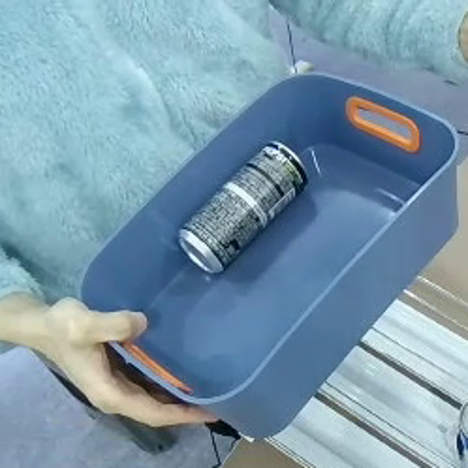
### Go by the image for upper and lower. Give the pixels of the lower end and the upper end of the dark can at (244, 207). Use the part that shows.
(194, 262) and (295, 154)

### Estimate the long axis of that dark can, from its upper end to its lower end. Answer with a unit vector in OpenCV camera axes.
(-0.64, 0.71, -0.28)

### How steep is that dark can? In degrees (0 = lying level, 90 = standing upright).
0°

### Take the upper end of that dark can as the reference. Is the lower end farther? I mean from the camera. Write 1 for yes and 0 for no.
0

